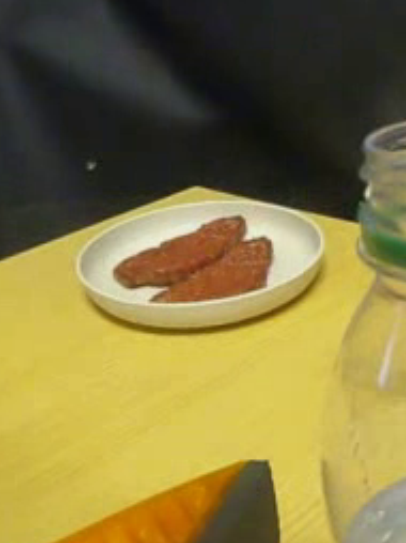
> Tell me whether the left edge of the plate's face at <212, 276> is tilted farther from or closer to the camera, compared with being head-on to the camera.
Farther
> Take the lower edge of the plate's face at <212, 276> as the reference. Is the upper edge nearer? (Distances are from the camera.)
No
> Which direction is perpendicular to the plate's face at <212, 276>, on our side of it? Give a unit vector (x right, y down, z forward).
[-0.19, -0.85, -0.49]
